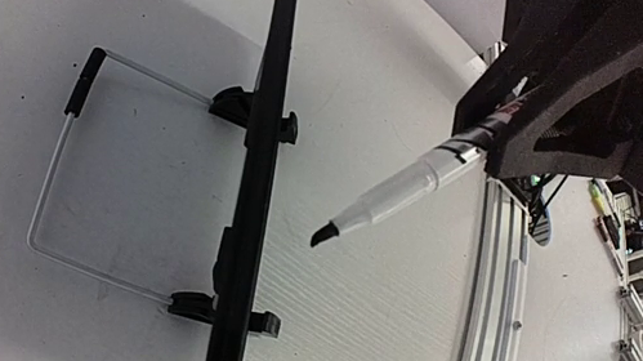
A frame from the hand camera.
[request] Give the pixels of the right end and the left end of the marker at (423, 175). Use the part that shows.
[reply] (532, 100) and (311, 245)
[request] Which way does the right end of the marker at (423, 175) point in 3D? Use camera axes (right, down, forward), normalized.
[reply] x=0.84, y=-0.48, z=0.27
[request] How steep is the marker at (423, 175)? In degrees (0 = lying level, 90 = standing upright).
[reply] 28°.
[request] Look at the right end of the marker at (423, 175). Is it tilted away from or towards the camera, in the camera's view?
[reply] Away.
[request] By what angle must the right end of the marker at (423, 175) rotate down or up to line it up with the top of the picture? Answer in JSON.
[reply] {"turn": "down", "degrees": 33}
